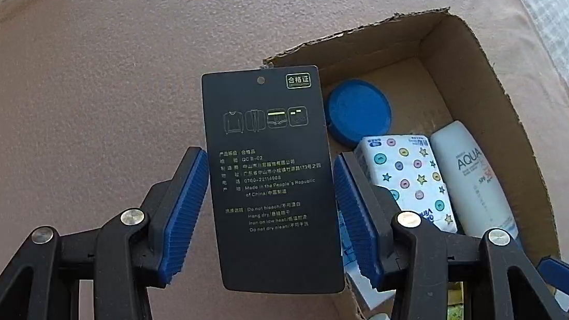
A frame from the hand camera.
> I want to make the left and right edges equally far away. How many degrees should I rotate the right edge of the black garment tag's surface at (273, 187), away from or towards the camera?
Turn it 3° towards the camera
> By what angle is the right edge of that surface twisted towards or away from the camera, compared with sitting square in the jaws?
2° away
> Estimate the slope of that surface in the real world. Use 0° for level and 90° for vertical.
12°
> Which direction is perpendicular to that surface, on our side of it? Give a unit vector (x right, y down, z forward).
[0.08, -0.02, -1.00]
